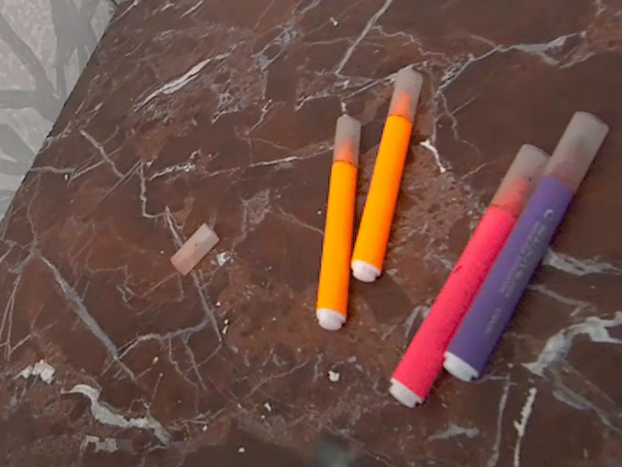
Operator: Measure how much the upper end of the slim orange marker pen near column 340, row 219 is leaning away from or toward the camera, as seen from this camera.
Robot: 33 deg away
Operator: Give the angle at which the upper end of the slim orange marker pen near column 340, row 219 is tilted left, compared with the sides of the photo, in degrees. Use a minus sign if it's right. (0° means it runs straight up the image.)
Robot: -5
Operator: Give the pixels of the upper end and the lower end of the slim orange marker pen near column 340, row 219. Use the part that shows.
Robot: column 349, row 114 and column 329, row 329
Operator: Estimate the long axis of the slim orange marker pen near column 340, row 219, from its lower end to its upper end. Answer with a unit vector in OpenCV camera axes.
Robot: [0.13, -0.85, 0.51]
